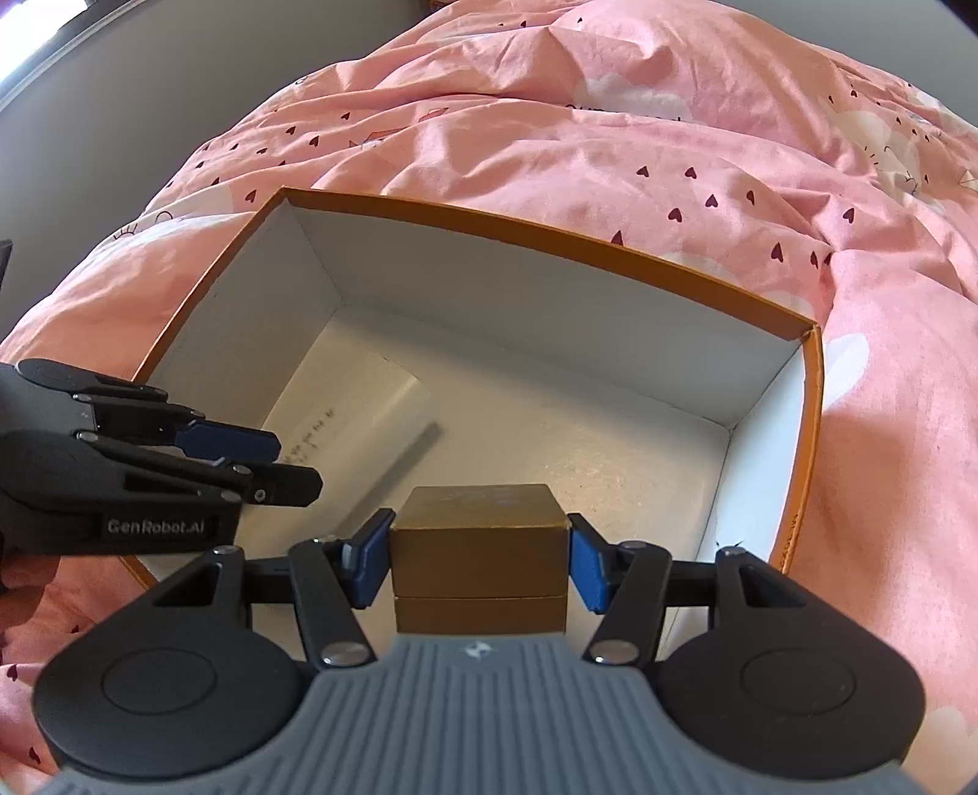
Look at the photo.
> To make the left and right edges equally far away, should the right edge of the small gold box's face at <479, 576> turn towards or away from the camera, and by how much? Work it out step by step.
Normal (right, down, forward): x=0.02, y=0.07, z=-1.00
Result: 0°.
